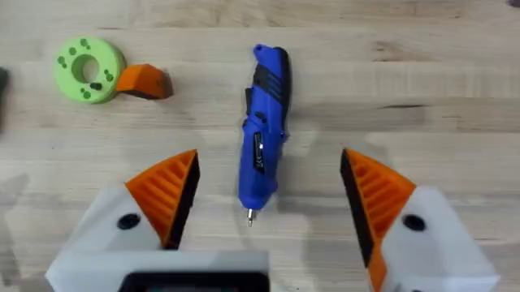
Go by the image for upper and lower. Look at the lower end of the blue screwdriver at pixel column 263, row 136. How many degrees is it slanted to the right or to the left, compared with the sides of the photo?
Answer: 9° left.
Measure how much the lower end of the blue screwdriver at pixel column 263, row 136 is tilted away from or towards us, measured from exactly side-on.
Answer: 2° towards.
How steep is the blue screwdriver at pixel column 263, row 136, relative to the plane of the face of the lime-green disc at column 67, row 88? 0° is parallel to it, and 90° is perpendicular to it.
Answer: 3°.
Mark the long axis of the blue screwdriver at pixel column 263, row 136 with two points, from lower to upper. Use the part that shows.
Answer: column 249, row 225 and column 277, row 47
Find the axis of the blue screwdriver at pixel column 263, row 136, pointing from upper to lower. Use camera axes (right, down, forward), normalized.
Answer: [-0.16, 0.99, -0.01]
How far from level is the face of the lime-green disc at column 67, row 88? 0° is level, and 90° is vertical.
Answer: 0°.
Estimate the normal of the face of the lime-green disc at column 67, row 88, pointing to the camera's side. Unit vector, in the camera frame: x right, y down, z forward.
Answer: [-0.06, 0.04, -1.00]
